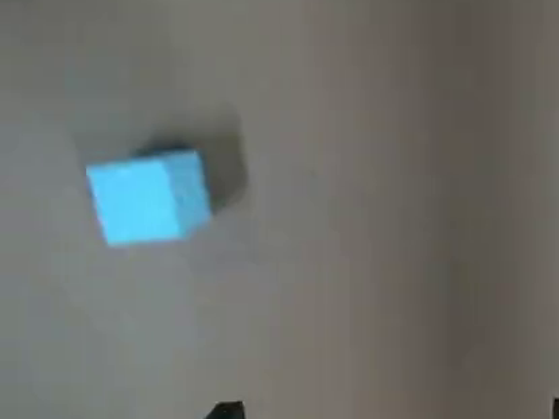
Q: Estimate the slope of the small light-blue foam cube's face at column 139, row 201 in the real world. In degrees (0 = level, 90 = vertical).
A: 3 degrees
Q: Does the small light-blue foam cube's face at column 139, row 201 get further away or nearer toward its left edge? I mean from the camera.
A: further away
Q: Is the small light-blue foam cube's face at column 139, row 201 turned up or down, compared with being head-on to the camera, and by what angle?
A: down by 14 degrees
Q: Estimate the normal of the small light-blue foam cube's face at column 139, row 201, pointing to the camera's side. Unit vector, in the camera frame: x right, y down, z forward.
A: x=-0.22, y=0.23, z=-0.95
